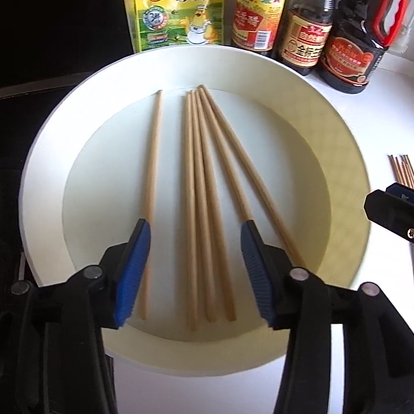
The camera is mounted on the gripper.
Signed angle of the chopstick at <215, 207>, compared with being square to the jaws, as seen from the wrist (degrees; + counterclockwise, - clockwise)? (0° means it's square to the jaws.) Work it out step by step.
Ends: upper <197, 92>; lower <230, 321>
Axis, lower to upper (right, down, forward): (-0.13, -0.94, 0.31)
Fingers: (-0.05, -0.43, 0.90)
Result: 9

